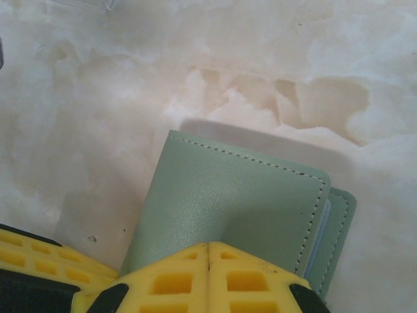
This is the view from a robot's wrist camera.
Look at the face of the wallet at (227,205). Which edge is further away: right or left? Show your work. Normal (right, down, forward): (-0.40, -0.13, -0.91)
Result: left
